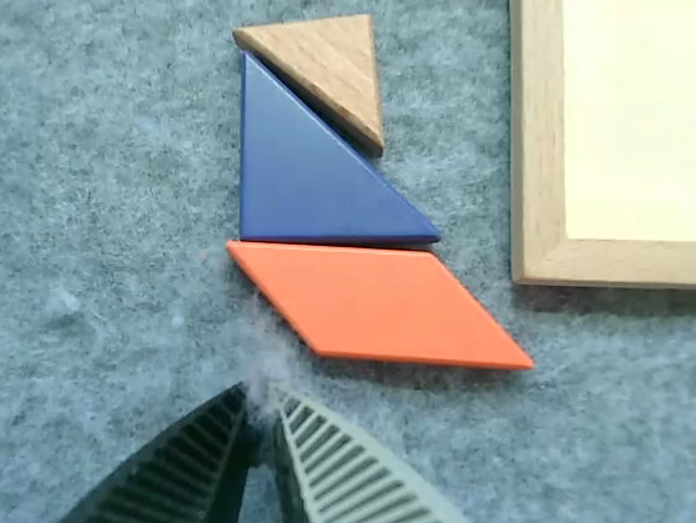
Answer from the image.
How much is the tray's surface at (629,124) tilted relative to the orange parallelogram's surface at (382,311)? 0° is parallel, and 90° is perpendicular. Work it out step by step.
Normal (right, down, forward): x=0.06, y=-0.20, z=-0.98
Other normal: x=0.04, y=-0.20, z=-0.98
Result: 1°
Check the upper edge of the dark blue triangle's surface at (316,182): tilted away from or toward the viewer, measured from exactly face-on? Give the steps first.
Normal (right, down, forward): x=0.02, y=-0.17, z=-0.98
Result: away from the viewer
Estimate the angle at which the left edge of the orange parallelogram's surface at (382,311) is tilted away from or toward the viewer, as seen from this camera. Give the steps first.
Normal (right, down, forward): x=0.04, y=-0.20, z=-0.98
Result: 6° toward the viewer
